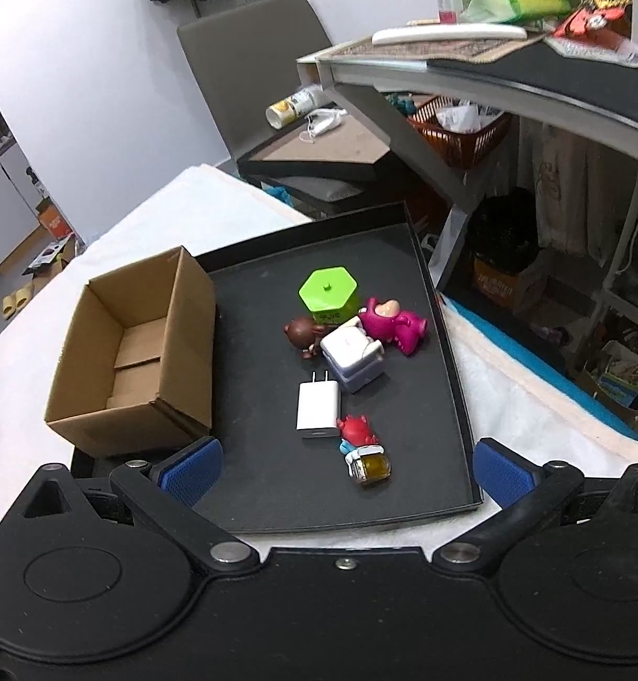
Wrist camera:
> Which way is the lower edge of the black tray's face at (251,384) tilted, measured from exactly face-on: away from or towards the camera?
towards
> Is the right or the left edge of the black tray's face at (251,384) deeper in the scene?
left
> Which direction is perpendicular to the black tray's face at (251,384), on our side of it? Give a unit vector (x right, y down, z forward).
(-0.27, -0.55, -0.79)
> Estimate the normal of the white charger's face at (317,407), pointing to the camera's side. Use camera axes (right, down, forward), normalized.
(-0.28, -0.56, -0.78)
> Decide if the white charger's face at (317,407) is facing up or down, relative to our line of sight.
up
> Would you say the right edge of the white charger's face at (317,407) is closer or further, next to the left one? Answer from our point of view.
closer
